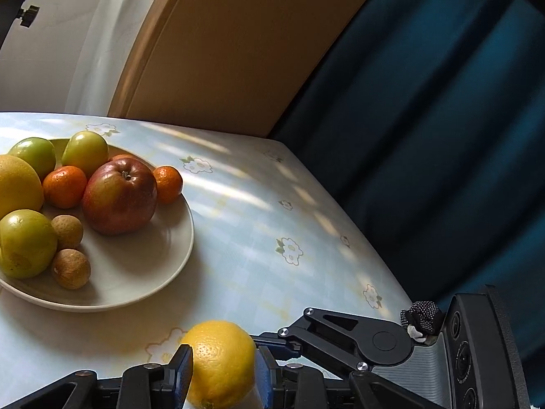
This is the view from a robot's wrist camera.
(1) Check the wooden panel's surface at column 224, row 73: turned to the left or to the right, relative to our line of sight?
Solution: Right
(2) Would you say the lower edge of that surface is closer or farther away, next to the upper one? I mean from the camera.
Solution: Farther away
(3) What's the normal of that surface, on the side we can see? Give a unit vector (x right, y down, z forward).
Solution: (0.50, 0.71, -0.50)
